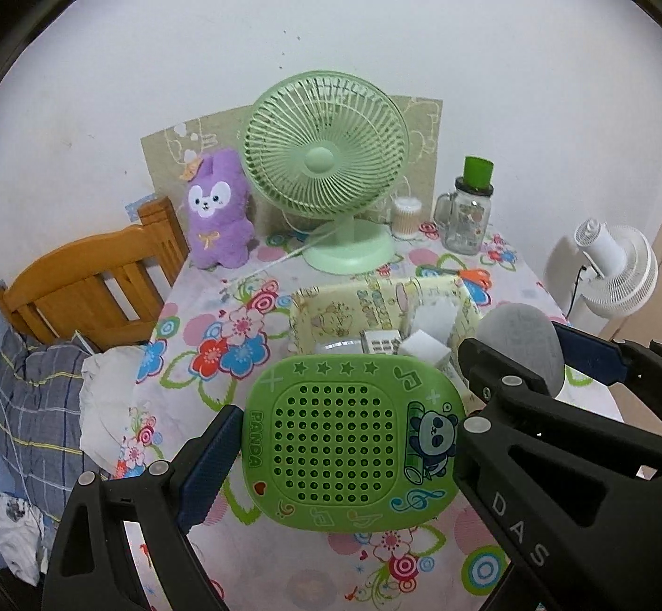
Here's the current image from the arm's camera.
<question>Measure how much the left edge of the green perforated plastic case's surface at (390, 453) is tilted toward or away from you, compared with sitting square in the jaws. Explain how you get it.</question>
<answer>Normal (right, down, forward): x=-0.08, y=-0.44, z=-0.89
Line between the fingertips: x=1.00, y=0.00, z=-0.07
Result: 1 degree away.</answer>
